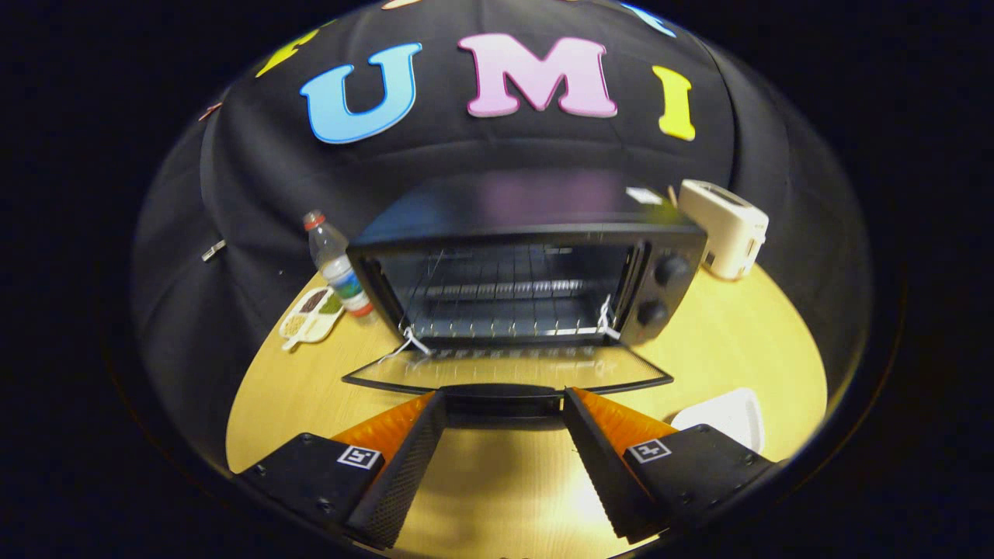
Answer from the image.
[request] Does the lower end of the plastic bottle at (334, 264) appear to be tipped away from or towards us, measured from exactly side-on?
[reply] away
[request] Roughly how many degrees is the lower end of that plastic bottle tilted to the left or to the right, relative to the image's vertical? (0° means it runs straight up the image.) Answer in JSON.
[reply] {"direction": "right", "degrees": 27}
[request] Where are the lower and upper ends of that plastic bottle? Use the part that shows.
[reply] (364, 316) and (311, 211)
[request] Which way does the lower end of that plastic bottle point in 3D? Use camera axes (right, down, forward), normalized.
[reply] x=0.17, y=0.84, z=0.51
